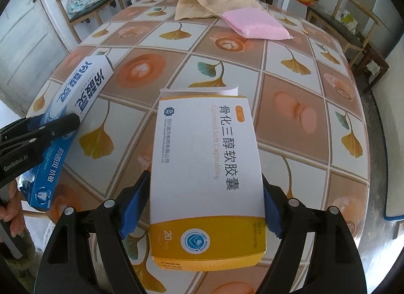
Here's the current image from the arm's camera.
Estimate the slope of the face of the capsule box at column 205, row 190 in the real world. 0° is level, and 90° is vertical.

6°

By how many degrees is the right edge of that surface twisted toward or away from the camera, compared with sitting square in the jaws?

Toward the camera by 1°

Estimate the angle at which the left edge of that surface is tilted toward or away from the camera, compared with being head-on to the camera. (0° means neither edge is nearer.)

Toward the camera by 1°

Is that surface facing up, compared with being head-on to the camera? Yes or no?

Yes

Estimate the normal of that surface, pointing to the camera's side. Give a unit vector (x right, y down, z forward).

[-0.01, -0.43, -0.90]

